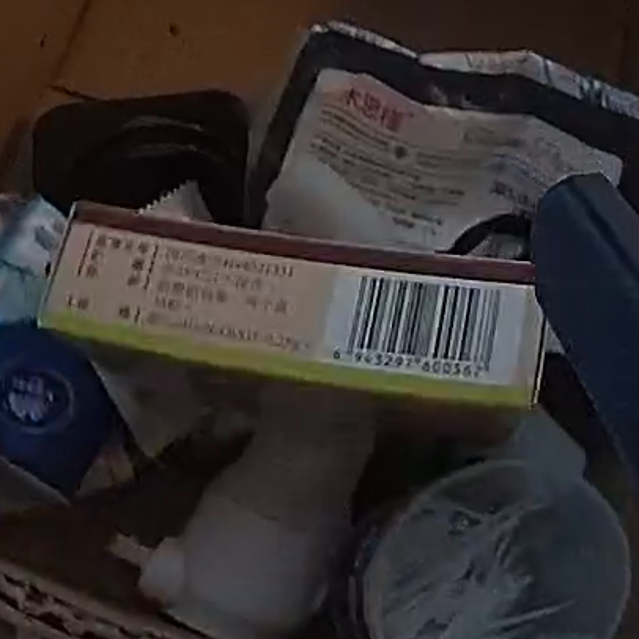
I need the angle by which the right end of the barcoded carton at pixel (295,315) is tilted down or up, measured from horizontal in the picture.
8 degrees down
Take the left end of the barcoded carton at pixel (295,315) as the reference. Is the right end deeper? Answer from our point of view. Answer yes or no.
No
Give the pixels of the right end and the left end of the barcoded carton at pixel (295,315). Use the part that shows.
(545,342) and (47,271)
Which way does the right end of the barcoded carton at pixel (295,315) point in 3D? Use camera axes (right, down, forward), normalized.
[0.98, 0.15, -0.12]
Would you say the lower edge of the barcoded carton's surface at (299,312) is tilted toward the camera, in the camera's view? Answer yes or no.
Yes
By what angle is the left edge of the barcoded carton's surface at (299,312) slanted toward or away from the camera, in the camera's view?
6 degrees away from the camera
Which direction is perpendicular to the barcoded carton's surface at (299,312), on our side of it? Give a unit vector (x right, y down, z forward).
[-0.09, -0.20, -0.98]
